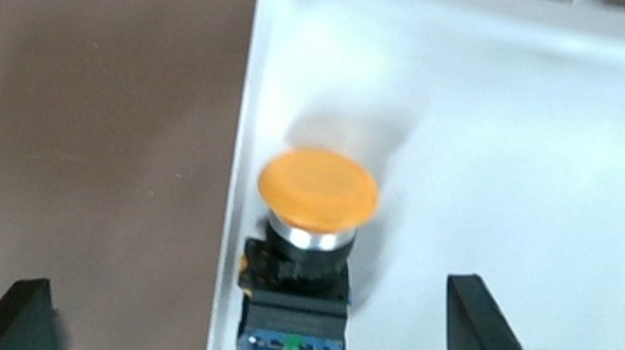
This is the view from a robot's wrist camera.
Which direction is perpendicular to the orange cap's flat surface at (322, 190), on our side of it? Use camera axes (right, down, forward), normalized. [0.12, -0.60, -0.79]
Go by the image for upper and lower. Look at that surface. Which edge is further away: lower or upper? The upper edge.
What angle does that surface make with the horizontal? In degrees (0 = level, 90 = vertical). 67 degrees.
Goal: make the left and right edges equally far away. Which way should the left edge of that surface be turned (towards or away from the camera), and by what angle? Turn it 9 degrees away from the camera.
